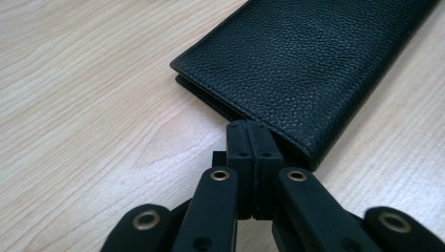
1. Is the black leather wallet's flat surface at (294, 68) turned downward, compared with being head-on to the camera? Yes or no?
no
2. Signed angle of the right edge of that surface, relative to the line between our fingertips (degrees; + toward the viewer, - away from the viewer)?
6
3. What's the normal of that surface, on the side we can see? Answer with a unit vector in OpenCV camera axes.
x=-0.11, y=-0.47, z=-0.88
